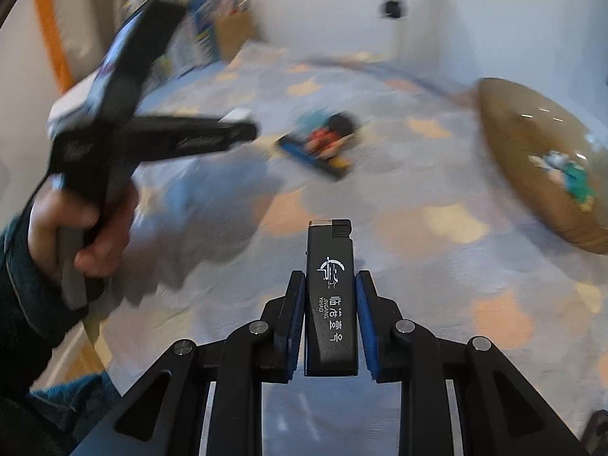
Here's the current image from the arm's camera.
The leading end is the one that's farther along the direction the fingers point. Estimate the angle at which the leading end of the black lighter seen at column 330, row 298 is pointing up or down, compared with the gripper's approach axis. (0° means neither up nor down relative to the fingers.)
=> 35° up
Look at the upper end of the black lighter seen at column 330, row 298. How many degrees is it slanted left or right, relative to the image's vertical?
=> 1° right
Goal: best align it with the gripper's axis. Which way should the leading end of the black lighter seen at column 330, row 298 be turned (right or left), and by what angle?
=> Turn it 1° left
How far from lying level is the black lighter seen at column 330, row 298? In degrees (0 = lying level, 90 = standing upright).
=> 0°
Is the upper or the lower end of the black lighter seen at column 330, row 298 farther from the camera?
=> Upper
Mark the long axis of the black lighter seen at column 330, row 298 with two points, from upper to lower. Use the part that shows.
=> column 331, row 219 and column 329, row 376
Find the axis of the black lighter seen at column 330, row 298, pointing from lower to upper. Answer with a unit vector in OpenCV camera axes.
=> x=0.07, y=-0.80, z=0.59
